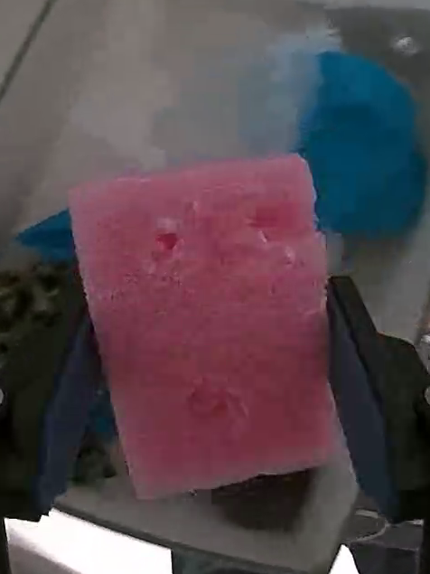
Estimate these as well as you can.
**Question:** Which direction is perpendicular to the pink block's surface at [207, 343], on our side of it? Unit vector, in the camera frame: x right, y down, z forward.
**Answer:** x=0.14, y=0.27, z=-0.95

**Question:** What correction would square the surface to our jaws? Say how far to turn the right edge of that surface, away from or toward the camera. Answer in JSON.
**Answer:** {"turn": "toward", "degrees": 7}

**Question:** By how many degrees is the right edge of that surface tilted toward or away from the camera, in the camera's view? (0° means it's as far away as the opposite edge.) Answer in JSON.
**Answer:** {"direction": "away", "degrees": 8}

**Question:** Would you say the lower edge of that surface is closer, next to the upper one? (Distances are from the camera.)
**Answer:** No

